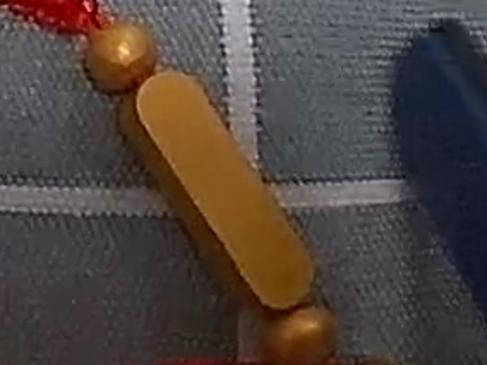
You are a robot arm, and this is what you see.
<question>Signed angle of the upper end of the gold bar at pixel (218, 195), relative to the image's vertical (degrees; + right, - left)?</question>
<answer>-33</answer>
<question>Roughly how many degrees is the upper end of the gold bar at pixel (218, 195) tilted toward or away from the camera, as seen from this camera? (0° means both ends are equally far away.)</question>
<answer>Toward by 2°.</answer>
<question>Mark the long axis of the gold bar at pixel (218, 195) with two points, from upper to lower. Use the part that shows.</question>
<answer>(144, 80) and (293, 308)</answer>
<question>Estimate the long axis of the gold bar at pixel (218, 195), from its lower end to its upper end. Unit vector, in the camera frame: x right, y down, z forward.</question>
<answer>(-0.55, -0.84, -0.04)</answer>
